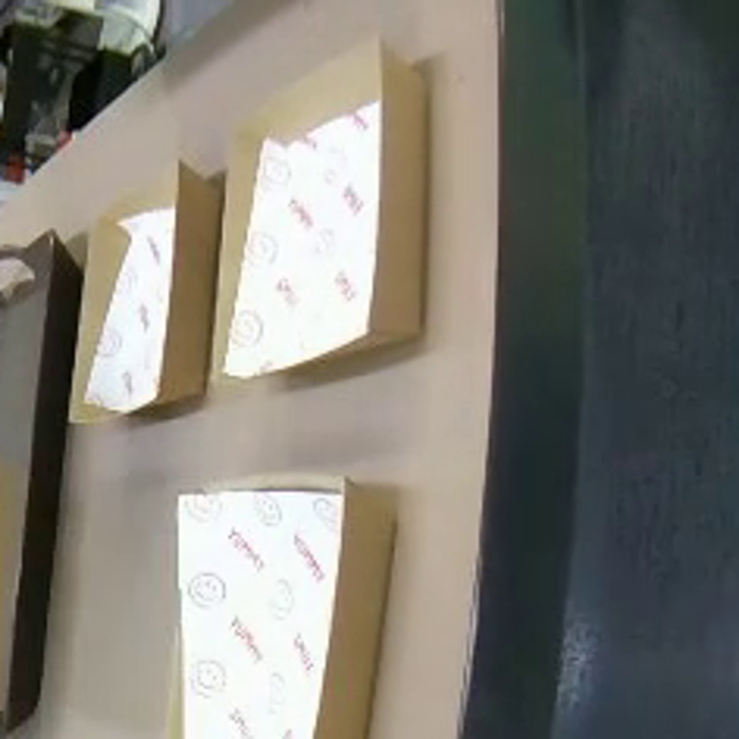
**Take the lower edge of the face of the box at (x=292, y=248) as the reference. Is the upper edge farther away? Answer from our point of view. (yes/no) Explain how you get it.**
Normal (right, down, forward): [-0.78, -0.24, -0.58]
Result: yes

